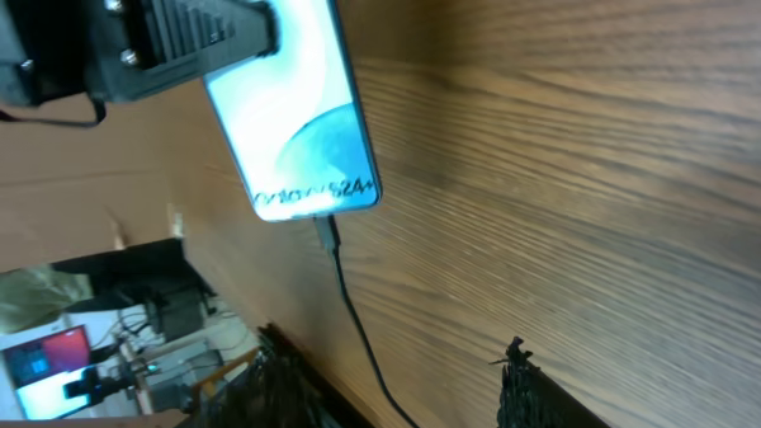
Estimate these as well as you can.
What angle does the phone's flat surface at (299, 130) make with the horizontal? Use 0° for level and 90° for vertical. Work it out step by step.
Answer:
Normal (right, down, forward): [-0.38, 0.23, -0.90]
Up: [-0.76, 0.19, -0.62]
Result: 27 degrees
